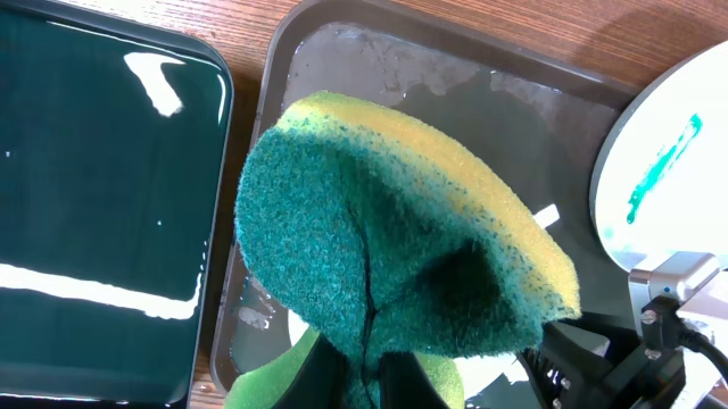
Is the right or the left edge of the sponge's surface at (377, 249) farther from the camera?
The left edge

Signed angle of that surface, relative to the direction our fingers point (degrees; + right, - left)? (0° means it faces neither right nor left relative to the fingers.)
-13

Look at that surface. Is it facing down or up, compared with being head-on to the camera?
Down

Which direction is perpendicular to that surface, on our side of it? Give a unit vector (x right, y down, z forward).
(-0.22, 0.16, -0.96)

